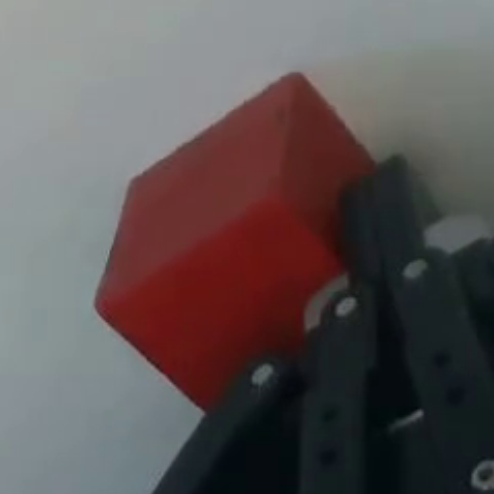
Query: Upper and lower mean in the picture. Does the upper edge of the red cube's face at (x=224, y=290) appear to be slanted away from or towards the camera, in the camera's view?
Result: towards the camera
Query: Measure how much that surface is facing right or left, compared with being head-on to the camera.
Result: 11 degrees left
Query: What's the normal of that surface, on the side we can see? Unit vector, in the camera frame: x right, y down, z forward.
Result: x=-0.14, y=0.48, z=-0.87
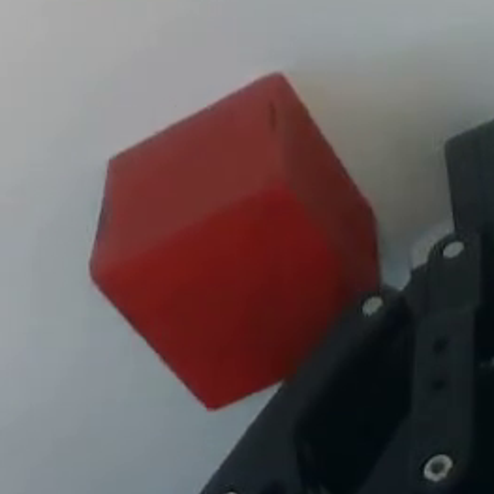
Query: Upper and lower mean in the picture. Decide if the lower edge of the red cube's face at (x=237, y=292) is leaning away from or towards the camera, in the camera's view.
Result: away from the camera
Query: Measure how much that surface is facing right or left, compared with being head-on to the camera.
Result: 2 degrees left
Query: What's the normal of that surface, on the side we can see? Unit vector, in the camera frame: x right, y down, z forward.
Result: x=-0.03, y=0.58, z=-0.81
